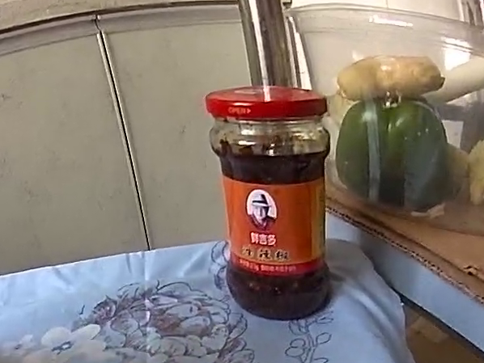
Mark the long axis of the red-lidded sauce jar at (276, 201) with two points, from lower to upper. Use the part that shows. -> (278, 319) and (267, 86)
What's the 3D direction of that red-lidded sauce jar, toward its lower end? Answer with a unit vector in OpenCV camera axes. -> (0.05, 0.95, 0.31)
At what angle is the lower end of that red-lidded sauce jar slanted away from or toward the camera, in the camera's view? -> 21° away.
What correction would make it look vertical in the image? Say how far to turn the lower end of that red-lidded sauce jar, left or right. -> Turn it 3° left.
